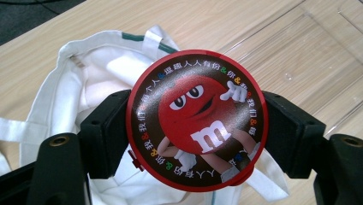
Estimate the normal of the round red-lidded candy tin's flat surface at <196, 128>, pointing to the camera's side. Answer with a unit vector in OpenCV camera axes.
x=-0.01, y=-0.09, z=-1.00
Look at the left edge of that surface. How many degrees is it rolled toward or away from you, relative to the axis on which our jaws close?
0°
